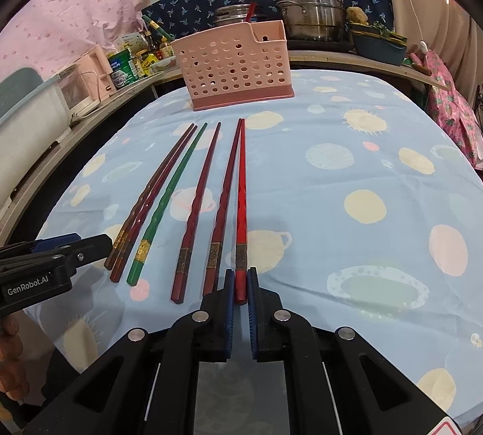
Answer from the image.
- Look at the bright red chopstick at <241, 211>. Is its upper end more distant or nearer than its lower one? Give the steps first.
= Ends: upper <242, 119>; lower <240, 305>
Axis, lower to upper (right, down, forward): [0.01, -0.77, 0.64]
Result: more distant
